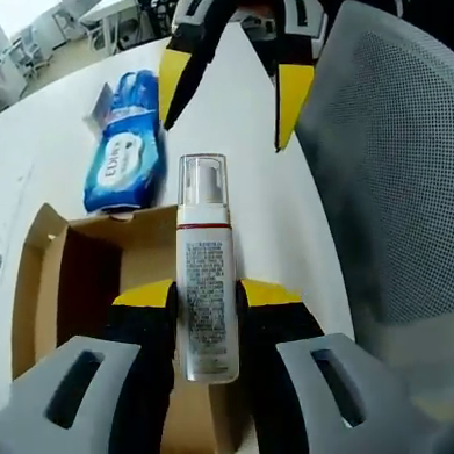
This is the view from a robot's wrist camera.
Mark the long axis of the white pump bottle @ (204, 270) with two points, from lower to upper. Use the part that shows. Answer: (208, 384) and (202, 154)
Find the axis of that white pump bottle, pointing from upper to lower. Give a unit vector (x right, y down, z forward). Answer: [0.06, 0.97, -0.24]
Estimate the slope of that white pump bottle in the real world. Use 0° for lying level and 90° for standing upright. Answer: 9 degrees.
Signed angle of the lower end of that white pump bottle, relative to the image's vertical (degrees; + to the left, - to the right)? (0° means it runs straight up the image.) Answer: -2
